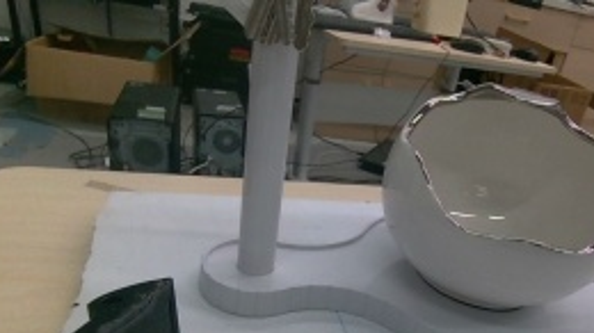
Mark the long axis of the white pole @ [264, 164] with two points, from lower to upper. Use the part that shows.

[256, 275] and [273, 43]

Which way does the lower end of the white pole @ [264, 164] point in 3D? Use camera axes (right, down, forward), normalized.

x=-0.11, y=0.93, z=0.34

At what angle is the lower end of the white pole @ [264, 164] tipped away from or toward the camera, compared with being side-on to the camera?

21° away from the camera.

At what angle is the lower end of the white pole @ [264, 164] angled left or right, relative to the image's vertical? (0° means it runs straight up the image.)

4° left.

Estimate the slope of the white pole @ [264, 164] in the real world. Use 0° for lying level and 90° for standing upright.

88°.

